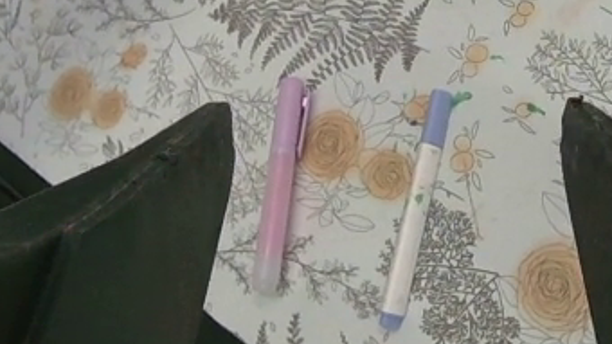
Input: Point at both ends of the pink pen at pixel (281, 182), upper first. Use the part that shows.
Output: (299, 77) and (263, 294)
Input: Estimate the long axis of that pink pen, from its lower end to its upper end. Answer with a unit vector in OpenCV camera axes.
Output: [0.14, -0.98, 0.16]
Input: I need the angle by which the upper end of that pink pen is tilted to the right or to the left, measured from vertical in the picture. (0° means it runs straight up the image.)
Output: Right by 9°
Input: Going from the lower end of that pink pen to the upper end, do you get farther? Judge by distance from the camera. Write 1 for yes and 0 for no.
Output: 1
